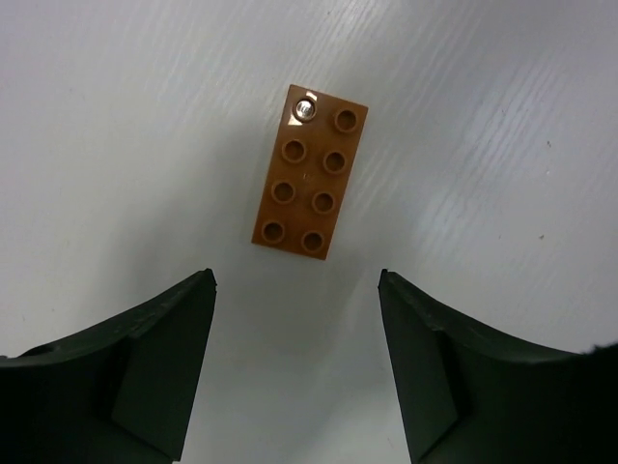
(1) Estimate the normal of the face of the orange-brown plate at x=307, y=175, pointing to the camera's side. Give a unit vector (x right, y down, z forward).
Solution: [0.03, 0.21, -0.98]
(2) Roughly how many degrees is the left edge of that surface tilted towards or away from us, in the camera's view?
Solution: 1 degree towards us
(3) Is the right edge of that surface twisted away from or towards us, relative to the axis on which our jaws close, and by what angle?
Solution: 2 degrees away from us
